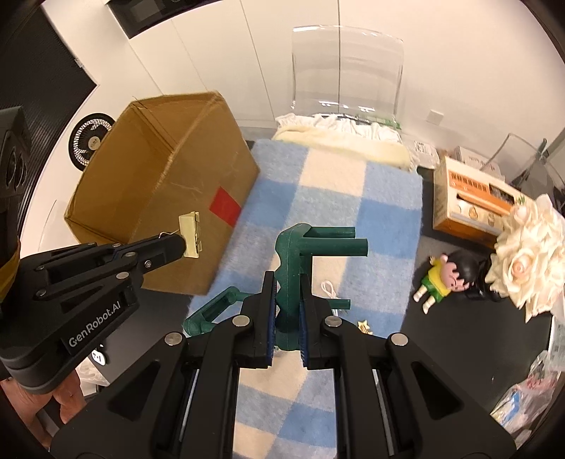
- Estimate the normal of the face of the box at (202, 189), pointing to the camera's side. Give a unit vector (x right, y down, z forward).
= [0.92, 0.29, -0.27]
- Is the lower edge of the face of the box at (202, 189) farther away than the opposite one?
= Yes.
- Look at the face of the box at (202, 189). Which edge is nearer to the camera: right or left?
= Left.
